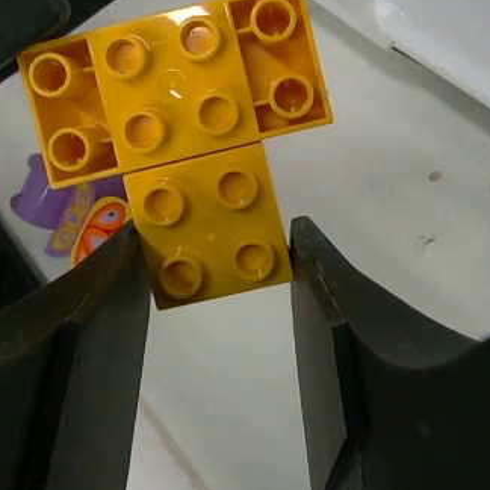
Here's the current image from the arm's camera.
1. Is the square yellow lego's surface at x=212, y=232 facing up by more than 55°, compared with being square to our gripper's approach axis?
no
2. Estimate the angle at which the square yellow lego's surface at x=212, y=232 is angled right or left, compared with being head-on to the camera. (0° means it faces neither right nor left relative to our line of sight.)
3° left
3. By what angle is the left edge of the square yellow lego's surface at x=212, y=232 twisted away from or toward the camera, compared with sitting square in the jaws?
0°
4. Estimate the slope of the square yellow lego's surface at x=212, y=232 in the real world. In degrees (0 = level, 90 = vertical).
45°
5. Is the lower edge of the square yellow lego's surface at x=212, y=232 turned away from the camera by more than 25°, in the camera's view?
no
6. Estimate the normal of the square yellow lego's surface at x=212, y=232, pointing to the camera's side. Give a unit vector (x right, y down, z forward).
[0.00, 0.28, -0.96]
